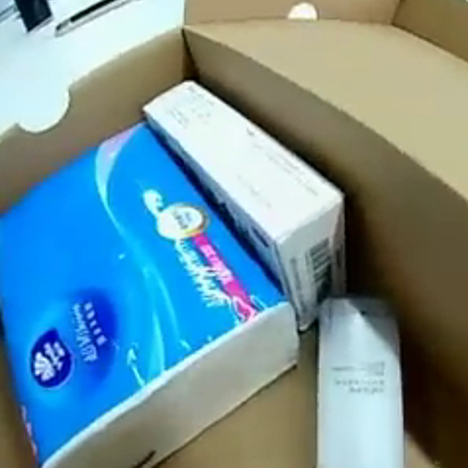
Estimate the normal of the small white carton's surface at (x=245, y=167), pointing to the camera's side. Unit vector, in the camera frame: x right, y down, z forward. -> (-0.27, -0.60, -0.75)
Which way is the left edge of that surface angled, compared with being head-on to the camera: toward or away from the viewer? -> away
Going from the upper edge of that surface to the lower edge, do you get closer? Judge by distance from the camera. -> yes
